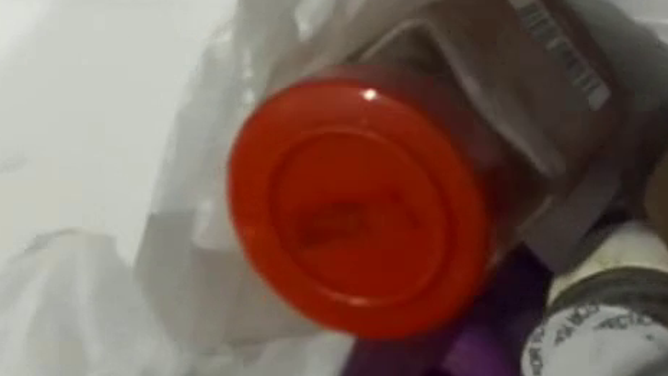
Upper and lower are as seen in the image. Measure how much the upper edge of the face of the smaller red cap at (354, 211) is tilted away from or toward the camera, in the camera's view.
Toward the camera by 22 degrees.
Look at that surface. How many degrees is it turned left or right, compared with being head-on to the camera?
Left by 24 degrees.
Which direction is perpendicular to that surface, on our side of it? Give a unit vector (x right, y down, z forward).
[-0.39, 0.33, -0.86]
